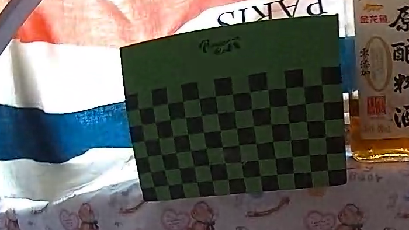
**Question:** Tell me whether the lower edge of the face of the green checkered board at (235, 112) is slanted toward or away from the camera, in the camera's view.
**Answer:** Away.

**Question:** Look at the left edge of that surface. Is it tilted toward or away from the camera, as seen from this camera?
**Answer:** Away.

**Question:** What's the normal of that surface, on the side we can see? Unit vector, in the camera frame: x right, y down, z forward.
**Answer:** [-0.28, 0.16, -0.95]

